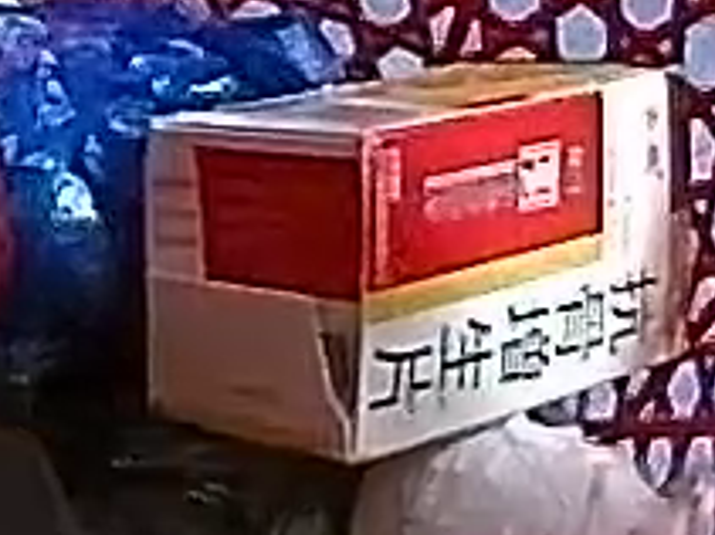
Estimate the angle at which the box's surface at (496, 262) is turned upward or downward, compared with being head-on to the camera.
down by 7°
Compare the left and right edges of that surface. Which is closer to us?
left
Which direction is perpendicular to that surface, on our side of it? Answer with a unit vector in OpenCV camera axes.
[0.73, 0.09, -0.68]
